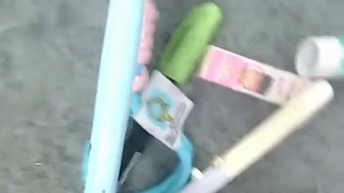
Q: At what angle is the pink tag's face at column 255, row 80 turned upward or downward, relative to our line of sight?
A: down by 2 degrees
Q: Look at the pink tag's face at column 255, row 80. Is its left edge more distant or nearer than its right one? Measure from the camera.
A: nearer
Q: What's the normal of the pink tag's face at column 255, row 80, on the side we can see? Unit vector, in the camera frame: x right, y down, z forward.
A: (0.26, 0.05, -0.96)
